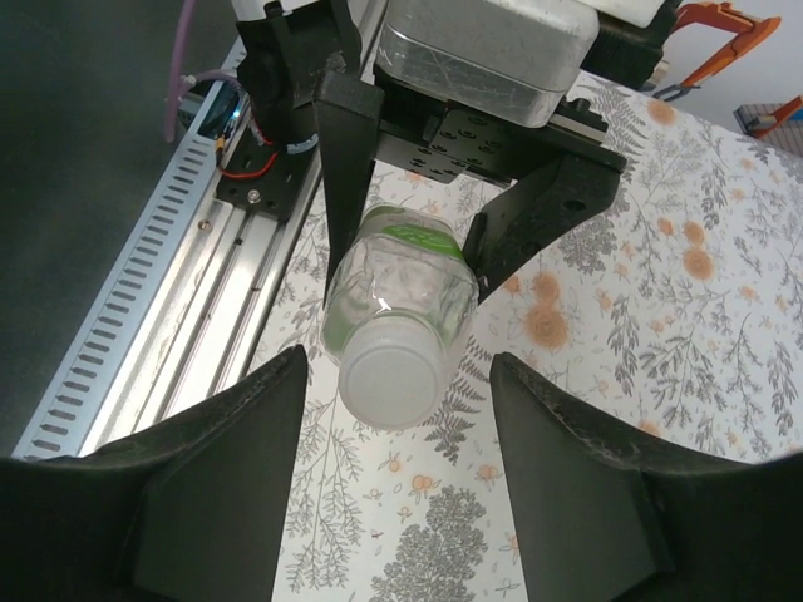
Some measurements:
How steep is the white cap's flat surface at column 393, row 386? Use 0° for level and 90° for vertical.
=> 40 degrees.
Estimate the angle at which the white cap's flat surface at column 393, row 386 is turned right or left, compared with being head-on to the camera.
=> 1 degree left.
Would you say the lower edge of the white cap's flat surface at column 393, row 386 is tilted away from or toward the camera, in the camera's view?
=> Away from the camera.
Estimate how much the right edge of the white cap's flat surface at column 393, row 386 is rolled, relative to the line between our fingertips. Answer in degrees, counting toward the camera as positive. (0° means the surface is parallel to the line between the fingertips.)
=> -1
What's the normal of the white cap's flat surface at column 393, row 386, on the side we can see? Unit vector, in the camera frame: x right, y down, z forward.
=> (0.00, 0.30, -0.95)
